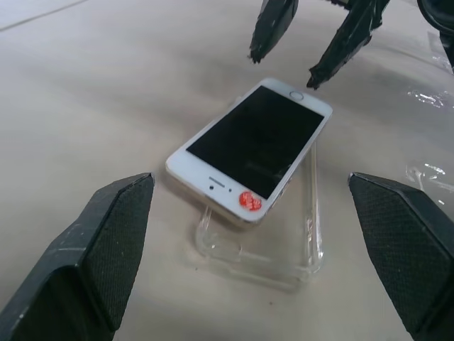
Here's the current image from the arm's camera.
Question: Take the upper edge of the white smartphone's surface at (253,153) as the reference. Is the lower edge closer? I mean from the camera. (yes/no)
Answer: yes

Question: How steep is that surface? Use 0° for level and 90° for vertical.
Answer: 3°

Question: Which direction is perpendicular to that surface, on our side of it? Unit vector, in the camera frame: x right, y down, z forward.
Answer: x=0.12, y=-0.63, z=-0.76

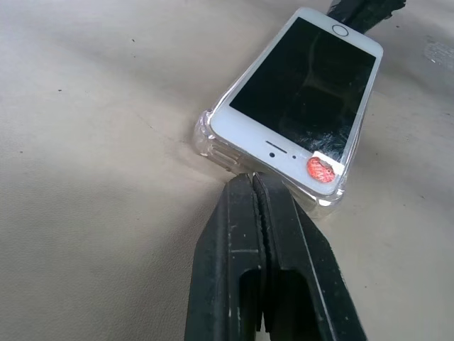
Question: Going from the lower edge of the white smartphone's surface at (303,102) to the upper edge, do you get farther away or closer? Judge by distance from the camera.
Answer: farther away

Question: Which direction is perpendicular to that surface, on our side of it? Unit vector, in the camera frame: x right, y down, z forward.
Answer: x=0.21, y=-0.49, z=-0.85

